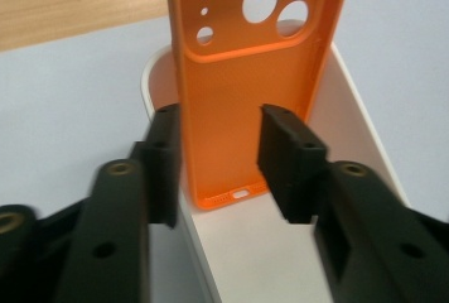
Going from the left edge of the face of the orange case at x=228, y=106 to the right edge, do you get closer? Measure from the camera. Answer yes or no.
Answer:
No.
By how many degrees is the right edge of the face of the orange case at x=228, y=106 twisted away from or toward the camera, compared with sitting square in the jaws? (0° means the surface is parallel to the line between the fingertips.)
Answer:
Away by 16 deg.
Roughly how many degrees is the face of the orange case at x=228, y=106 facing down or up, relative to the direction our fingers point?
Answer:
Down by 26 deg.
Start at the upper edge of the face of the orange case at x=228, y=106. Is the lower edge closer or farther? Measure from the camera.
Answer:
Farther.
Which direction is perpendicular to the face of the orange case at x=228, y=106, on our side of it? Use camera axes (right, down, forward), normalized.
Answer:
[0.33, 0.67, -0.67]
